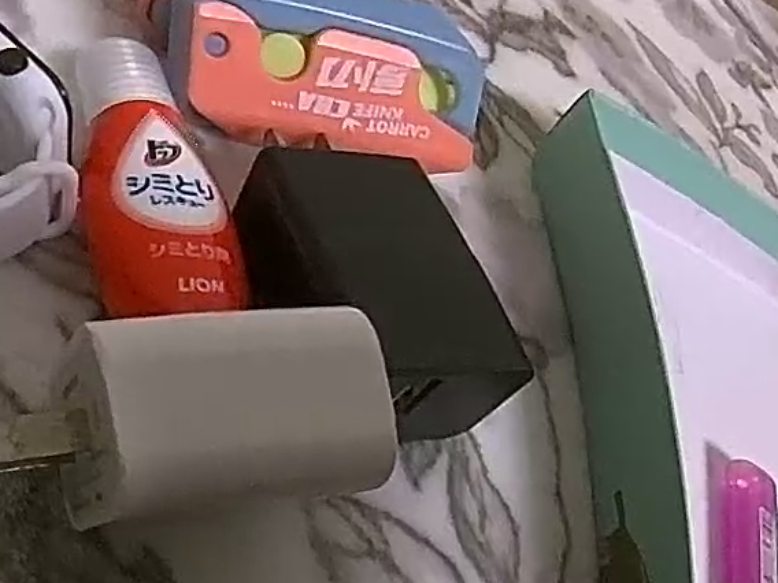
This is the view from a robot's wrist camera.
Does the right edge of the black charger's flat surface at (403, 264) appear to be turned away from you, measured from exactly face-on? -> yes
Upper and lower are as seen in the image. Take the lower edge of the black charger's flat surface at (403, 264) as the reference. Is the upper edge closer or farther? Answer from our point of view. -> farther
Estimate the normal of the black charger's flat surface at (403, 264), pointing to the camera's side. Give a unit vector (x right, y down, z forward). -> x=0.46, y=-0.58, z=-0.67
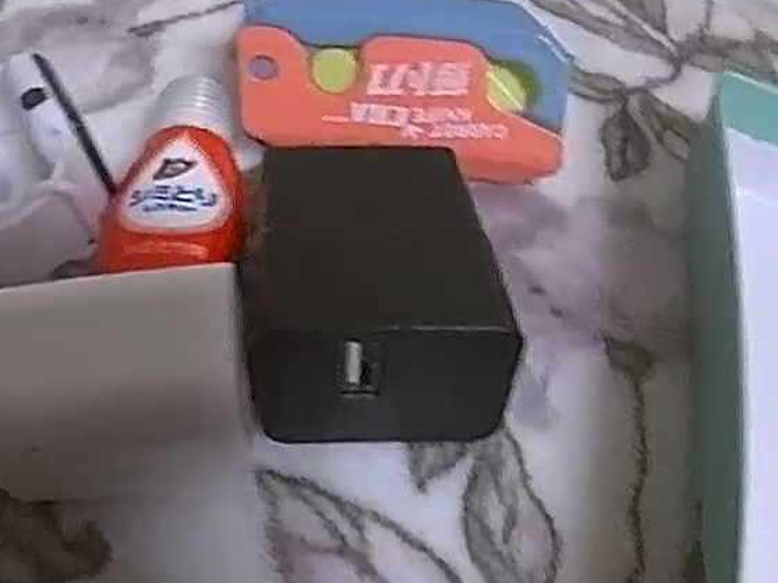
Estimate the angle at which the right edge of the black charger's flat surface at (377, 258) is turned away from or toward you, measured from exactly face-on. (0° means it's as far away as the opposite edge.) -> 5° away
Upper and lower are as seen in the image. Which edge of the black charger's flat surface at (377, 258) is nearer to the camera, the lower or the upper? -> lower
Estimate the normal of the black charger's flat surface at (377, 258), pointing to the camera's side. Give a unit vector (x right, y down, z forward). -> x=0.07, y=-0.71, z=-0.70
